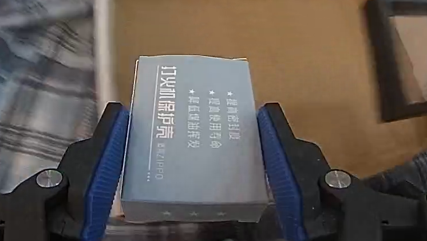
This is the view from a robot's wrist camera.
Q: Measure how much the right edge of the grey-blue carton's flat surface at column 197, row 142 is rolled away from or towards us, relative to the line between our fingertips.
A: 2° away.
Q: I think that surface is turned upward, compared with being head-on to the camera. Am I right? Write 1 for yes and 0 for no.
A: 1
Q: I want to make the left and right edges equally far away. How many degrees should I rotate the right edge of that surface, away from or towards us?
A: Turn it 3° towards us.
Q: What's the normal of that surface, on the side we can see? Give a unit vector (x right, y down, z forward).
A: (0.08, -0.61, -0.79)
